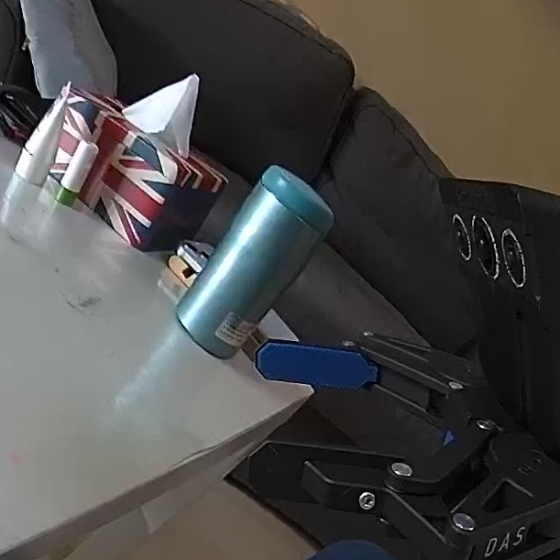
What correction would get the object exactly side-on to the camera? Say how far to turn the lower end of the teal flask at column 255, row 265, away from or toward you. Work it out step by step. Ends: lower column 197, row 344; upper column 309, row 185
Axis, upper to lower (right, down, forward): (-0.62, 0.74, 0.25)
Result: turn it toward me by 16 degrees
